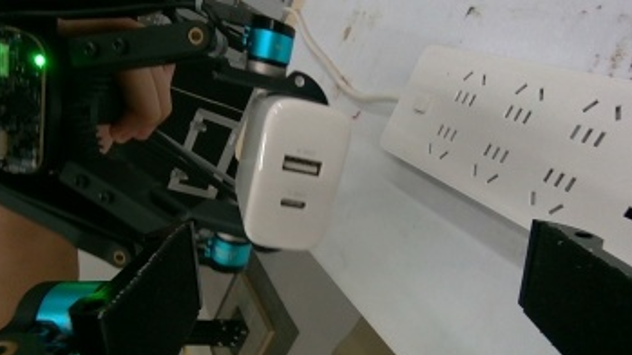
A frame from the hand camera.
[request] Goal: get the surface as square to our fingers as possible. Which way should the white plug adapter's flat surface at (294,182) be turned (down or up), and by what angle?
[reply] 0°.
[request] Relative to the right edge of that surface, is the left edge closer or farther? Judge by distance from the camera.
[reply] Closer.
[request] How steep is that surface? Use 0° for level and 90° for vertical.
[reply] 71°.
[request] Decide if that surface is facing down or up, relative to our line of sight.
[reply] Down.
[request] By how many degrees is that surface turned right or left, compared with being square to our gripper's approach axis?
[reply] 11° right.
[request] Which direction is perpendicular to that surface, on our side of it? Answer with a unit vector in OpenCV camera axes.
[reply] [0.20, 0.21, -0.96]
